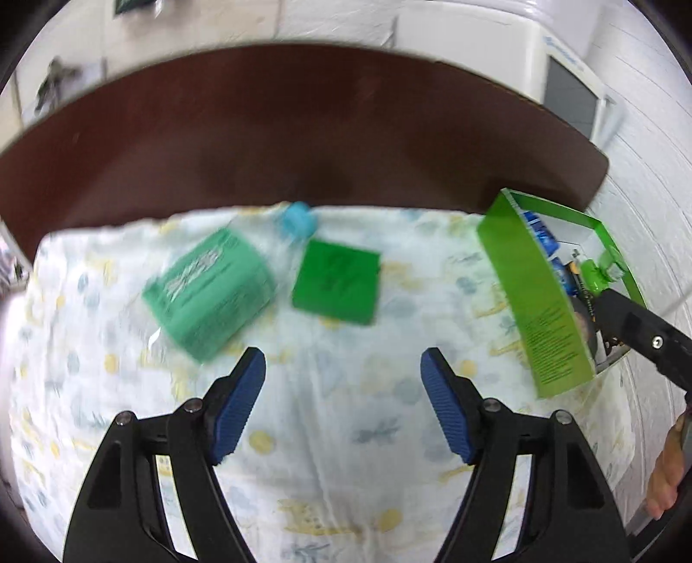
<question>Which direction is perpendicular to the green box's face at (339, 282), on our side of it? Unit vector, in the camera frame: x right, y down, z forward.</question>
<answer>x=0.18, y=-0.51, z=-0.84</answer>
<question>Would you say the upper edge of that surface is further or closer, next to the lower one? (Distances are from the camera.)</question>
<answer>Further.</answer>
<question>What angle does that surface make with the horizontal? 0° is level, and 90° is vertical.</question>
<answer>2 degrees.</answer>
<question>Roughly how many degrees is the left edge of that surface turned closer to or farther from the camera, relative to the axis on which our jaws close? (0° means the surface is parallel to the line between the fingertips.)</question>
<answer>Closer by 10 degrees.</answer>
